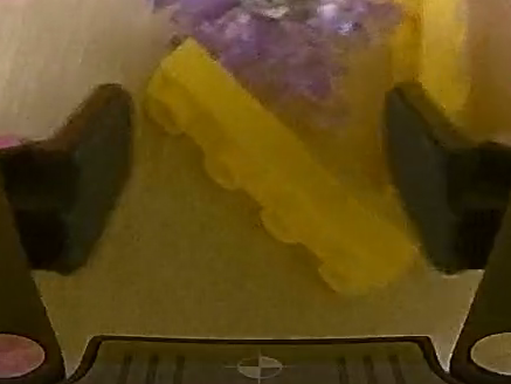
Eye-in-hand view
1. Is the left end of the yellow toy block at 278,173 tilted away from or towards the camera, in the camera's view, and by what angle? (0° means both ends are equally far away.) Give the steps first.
Ends: left 160,64; right 398,278
Axis, right to left (right, down, forward): (-0.73, -0.68, 0.00)
Result: 0 deg
